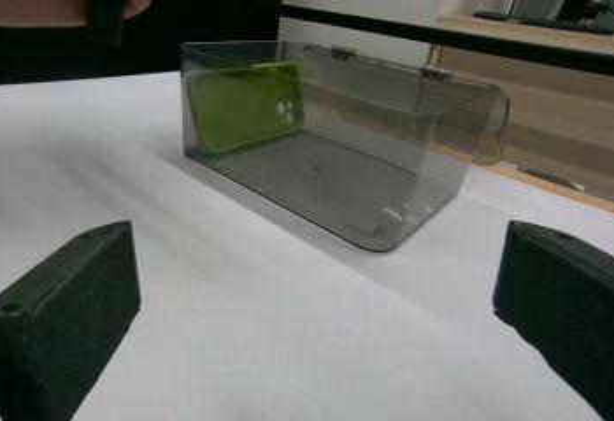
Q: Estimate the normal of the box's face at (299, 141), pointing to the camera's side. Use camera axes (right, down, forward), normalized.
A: x=-0.60, y=0.34, z=-0.72
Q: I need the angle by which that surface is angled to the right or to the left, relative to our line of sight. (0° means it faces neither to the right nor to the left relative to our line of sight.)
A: 39° left
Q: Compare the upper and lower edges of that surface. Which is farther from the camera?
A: Lower
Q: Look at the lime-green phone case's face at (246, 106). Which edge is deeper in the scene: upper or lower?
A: Lower
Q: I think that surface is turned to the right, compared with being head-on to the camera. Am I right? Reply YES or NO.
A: NO
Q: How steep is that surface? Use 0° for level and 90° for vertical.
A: 89°
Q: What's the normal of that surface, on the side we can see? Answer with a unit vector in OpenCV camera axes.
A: x=-0.62, y=0.33, z=-0.71
